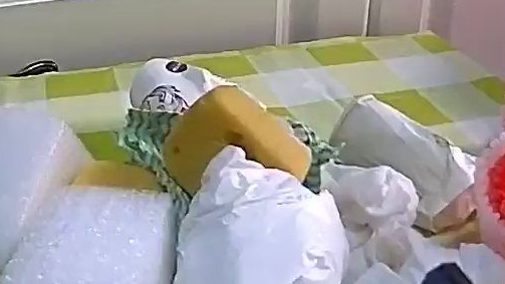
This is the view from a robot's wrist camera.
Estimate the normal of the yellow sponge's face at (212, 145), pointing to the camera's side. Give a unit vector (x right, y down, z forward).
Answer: x=-0.35, y=0.22, z=-0.91
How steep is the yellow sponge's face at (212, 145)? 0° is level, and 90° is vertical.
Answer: 74°
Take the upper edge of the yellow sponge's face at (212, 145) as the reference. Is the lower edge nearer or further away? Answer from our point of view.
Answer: further away
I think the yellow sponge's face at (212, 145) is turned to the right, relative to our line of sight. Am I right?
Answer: no
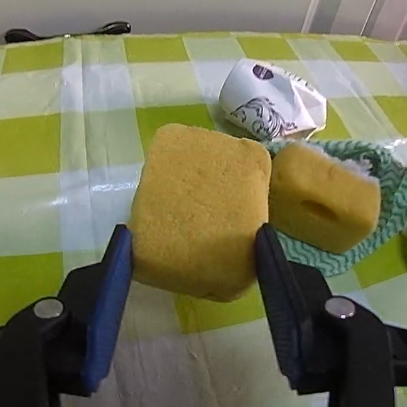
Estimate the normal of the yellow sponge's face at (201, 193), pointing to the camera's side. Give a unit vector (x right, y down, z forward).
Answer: x=0.12, y=-0.49, z=-0.86
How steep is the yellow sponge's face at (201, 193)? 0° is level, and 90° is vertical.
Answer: 5°
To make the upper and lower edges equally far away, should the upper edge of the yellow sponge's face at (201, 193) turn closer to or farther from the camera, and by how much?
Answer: turn it 31° closer to the camera
